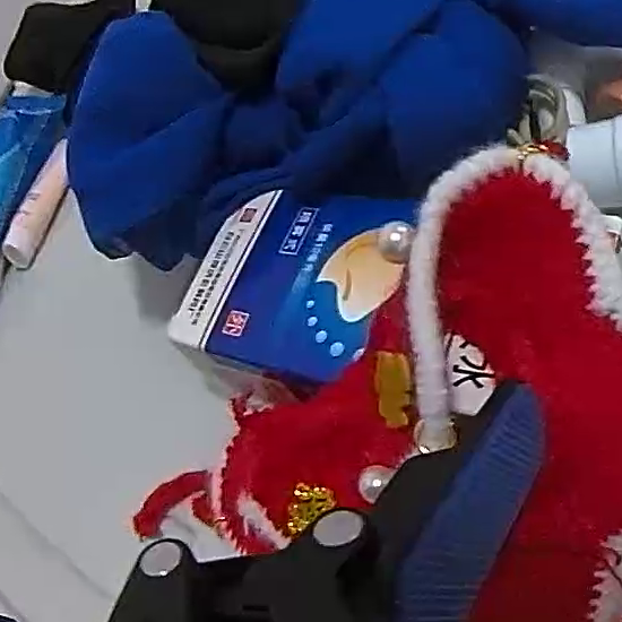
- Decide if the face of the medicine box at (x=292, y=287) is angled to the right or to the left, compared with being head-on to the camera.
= left
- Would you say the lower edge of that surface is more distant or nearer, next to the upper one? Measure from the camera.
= nearer
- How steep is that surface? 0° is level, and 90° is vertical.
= 1°
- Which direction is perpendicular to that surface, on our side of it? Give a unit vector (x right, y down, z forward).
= [-0.52, -0.46, -0.72]
